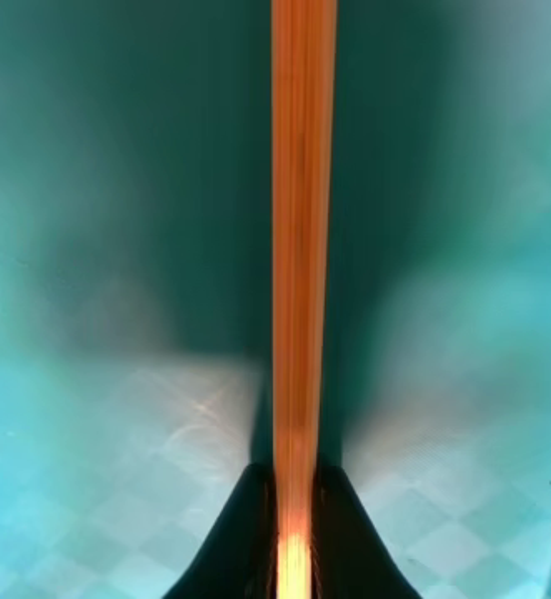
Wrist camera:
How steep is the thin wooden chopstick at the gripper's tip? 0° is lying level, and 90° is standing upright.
4 deg
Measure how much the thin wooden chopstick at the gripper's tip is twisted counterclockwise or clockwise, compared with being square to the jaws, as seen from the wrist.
0 deg
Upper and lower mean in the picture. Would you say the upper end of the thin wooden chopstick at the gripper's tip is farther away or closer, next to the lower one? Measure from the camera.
closer
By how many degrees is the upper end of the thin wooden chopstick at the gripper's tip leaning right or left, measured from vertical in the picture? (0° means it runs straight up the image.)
1 deg right
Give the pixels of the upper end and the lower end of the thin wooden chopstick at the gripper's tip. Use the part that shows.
(x=303, y=0) and (x=292, y=598)
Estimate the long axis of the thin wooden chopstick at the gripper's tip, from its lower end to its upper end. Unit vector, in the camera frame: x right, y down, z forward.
[0.00, -0.93, -0.37]
